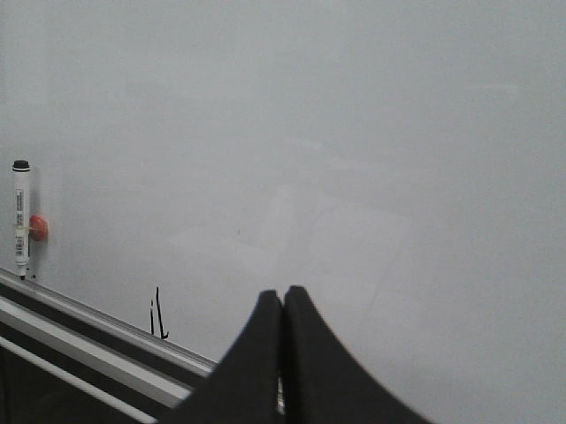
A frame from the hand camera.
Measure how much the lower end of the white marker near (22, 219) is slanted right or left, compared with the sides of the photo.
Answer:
0°
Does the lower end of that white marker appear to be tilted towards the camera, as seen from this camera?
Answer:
No
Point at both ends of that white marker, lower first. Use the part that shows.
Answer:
(22, 279) and (22, 160)
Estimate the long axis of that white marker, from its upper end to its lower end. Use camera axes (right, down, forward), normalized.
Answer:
[-0.18, 0.93, 0.33]
